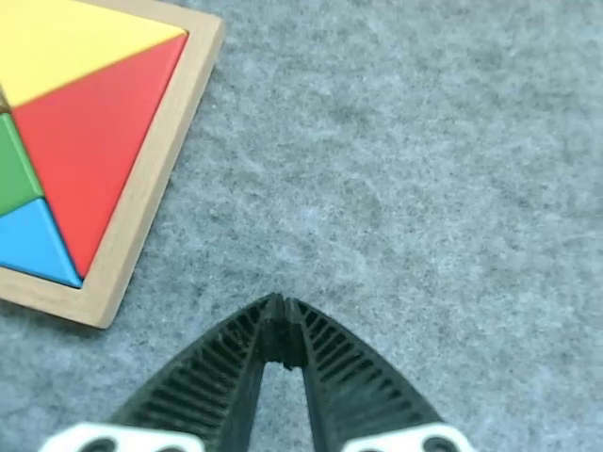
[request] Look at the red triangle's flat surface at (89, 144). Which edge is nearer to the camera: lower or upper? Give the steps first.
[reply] Normal (right, down, forward): [0.03, -0.22, -0.97]
Result: lower
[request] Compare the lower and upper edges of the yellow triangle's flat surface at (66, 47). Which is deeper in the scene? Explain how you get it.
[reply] Normal (right, down, forward): [0.02, -0.24, -0.97]
Result: upper
